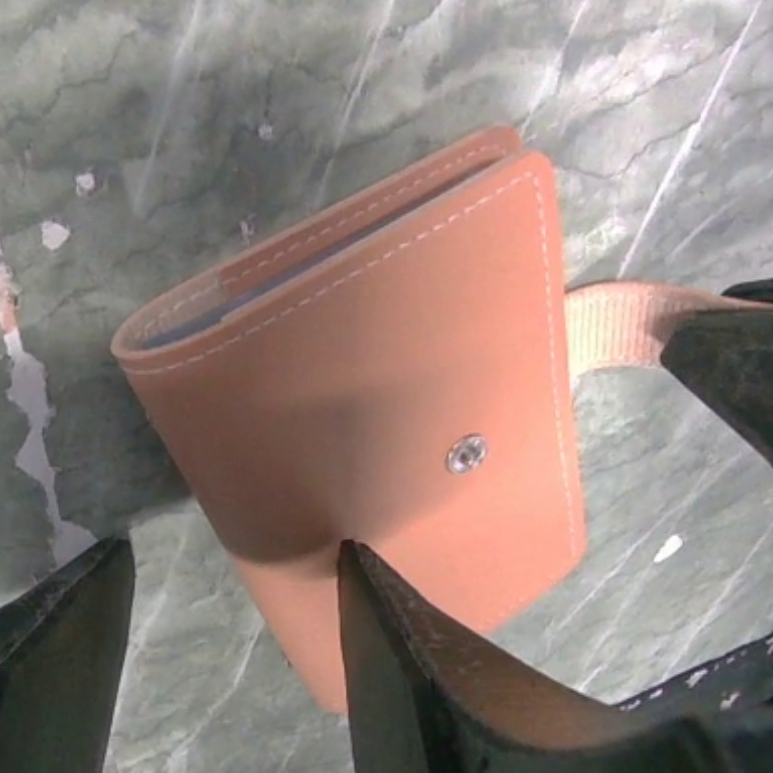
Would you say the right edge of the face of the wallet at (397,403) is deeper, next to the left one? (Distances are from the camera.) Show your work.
Normal (right, down, forward): x=0.50, y=0.46, z=-0.73
Result: yes
